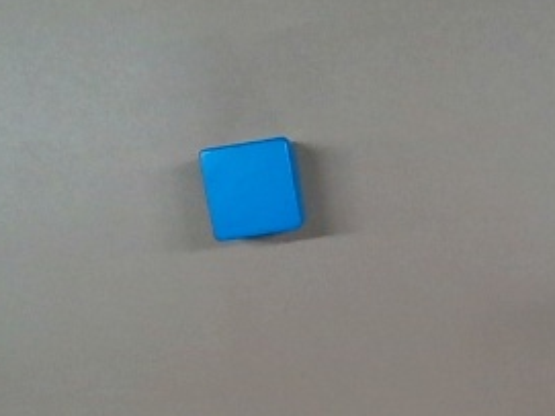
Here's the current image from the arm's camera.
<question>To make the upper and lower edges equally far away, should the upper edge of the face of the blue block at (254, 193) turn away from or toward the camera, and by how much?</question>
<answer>turn it 2° away from the camera</answer>
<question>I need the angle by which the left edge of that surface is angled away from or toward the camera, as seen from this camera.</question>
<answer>7° away</answer>
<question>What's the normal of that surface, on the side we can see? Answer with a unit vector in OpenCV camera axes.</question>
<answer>[-0.09, 0.05, -0.99]</answer>
